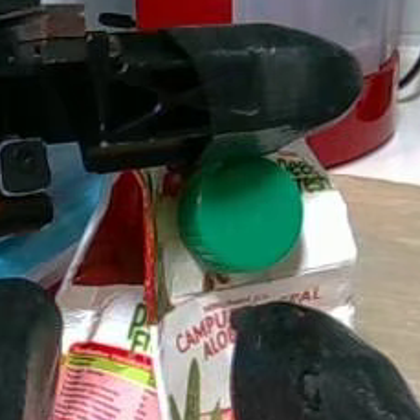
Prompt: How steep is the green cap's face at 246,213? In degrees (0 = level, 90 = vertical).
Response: 69 deg

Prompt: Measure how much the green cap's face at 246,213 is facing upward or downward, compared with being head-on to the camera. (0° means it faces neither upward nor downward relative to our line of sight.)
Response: Upward by 2 deg

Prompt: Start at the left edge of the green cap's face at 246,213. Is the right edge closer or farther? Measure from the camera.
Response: Farther

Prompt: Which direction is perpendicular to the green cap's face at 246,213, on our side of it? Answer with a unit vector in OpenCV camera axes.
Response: x=0.49, y=-0.03, z=-0.87

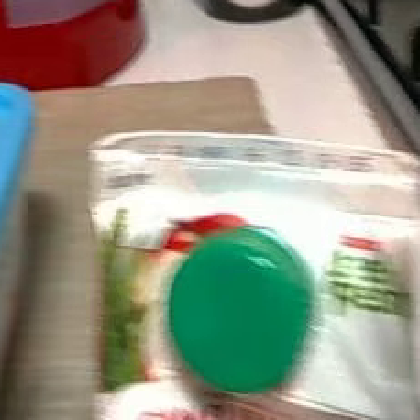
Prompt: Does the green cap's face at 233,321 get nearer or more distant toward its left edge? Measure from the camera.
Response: More distant

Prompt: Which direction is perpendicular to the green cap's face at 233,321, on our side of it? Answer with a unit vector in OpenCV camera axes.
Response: x=-0.19, y=0.19, z=-0.96

